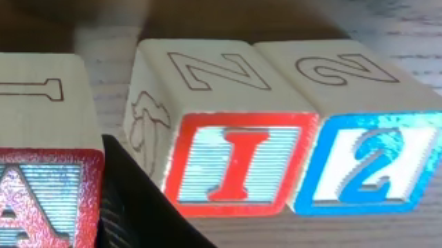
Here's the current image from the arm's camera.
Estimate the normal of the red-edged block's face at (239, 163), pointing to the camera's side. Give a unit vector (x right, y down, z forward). [0.39, 0.61, -0.69]
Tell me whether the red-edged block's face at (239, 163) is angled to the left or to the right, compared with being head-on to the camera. right
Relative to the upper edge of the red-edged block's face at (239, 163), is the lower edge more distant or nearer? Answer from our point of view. more distant
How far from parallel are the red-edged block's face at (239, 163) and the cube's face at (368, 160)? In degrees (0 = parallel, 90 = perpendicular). 0°
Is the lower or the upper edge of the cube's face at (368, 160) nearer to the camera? upper
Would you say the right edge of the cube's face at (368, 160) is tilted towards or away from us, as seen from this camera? away
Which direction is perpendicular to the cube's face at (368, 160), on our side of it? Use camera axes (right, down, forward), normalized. [0.39, 0.61, -0.69]
